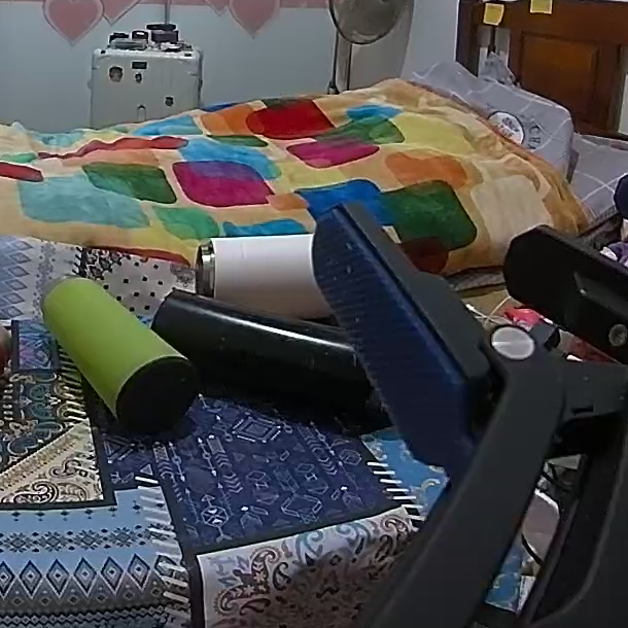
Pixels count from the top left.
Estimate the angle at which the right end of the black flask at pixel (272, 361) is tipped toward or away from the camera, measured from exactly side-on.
14 deg toward
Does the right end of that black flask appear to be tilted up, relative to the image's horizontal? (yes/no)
No
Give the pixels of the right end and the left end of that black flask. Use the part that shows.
(392, 398) and (153, 316)
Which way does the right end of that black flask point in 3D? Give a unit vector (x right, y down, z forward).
x=0.93, y=0.31, z=-0.19
